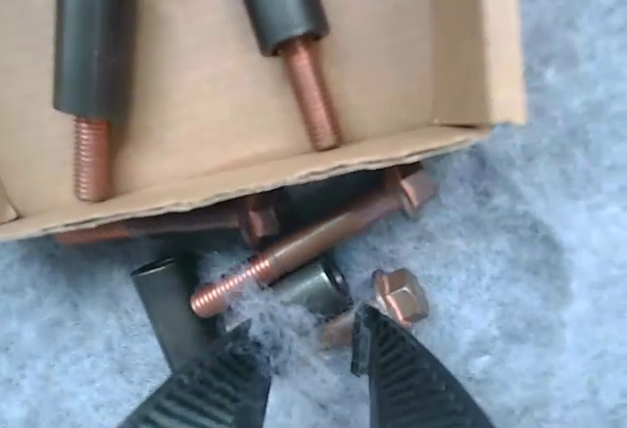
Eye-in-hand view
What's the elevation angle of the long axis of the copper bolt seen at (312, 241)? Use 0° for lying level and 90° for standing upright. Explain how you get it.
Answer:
Ends: right (429, 175); left (192, 308)
Axis, left to right (right, down, forward): [0.83, -0.48, -0.26]
Up: [-0.17, 0.24, -0.96]
Result: 0°.
